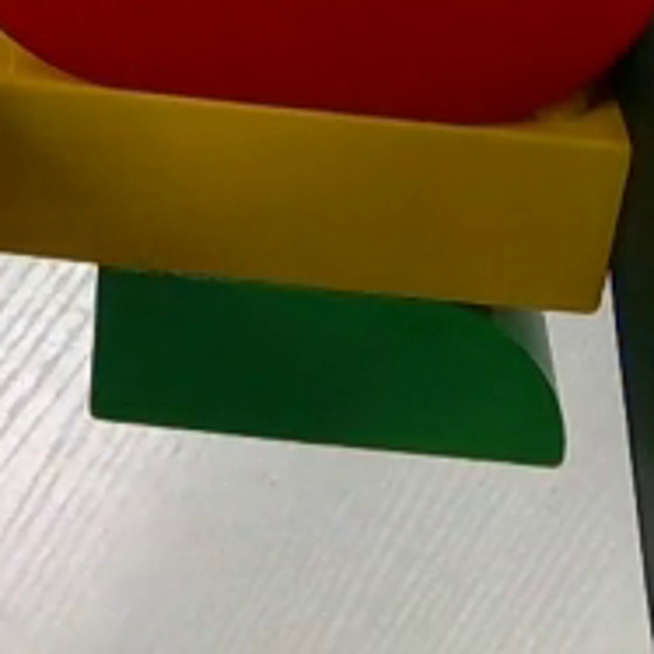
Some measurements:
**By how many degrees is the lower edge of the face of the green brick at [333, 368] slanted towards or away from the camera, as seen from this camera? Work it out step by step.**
Normal (right, down, forward): (-0.07, 0.56, -0.82)
Result: 36° away

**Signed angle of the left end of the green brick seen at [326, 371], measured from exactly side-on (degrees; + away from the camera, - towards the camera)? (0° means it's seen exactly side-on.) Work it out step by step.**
Ends: left [88, 346]; right [566, 395]
Axis, right to left (right, down, forward): (-1.00, -0.09, 0.03)
Result: 1

